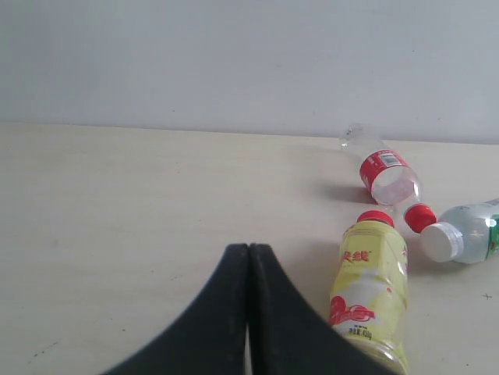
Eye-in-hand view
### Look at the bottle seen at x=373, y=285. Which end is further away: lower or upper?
the upper end

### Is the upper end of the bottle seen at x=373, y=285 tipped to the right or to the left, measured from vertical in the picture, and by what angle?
to the right by 2 degrees

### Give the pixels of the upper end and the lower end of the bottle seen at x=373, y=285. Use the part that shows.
x=375, y=210 and x=369, y=369

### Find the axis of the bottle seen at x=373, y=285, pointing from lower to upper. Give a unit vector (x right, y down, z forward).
[0.30, -0.49, 0.82]

